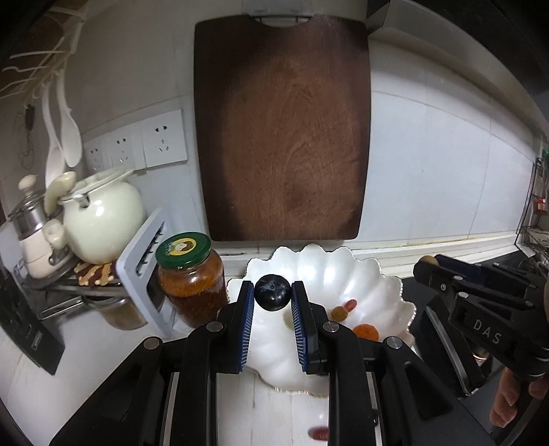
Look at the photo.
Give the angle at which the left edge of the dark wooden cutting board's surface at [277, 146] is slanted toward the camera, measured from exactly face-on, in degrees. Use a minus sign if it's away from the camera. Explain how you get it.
Normal (right, down, forward): x=0.00, y=0.45, z=-0.89
Result: 1
